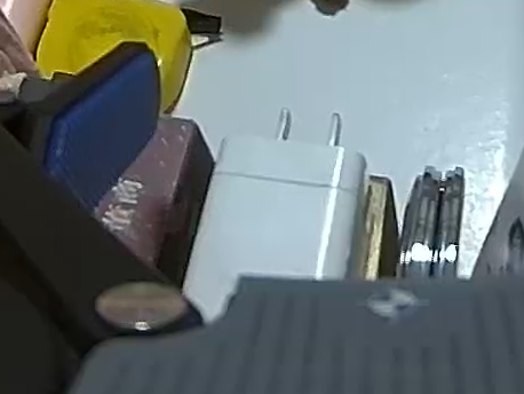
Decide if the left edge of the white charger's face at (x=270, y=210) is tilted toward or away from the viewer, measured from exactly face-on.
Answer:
away
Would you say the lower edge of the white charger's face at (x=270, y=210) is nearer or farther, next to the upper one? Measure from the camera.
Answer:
nearer
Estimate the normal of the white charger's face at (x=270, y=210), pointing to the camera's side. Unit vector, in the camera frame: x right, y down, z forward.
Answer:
[-0.19, -0.36, -0.91]
